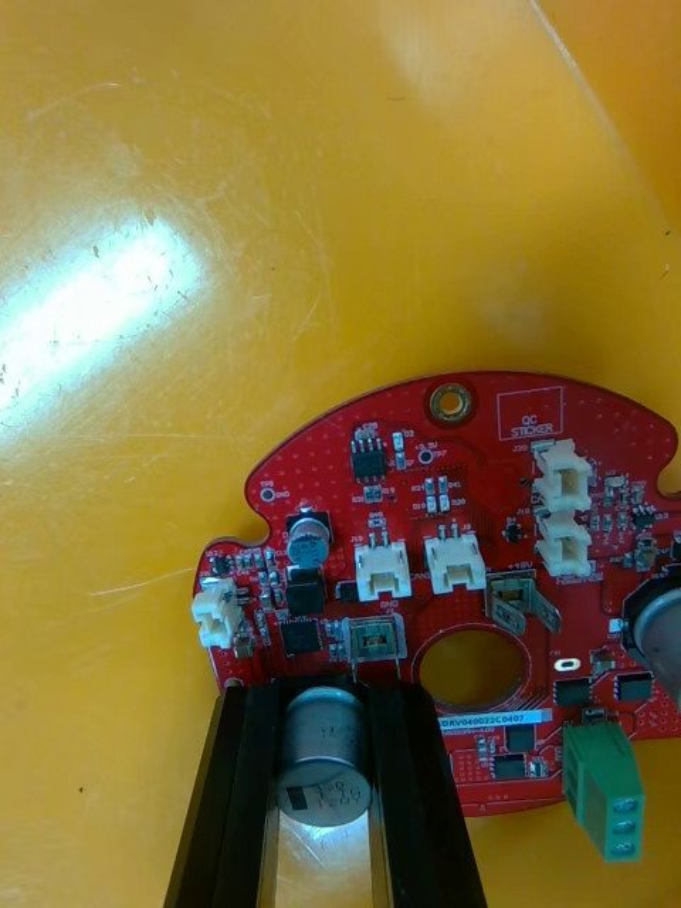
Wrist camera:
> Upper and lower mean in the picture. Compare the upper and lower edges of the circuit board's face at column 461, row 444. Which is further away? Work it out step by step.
Normal (right, down, forward): (0.05, 0.33, -0.94)
Result: The lower edge.
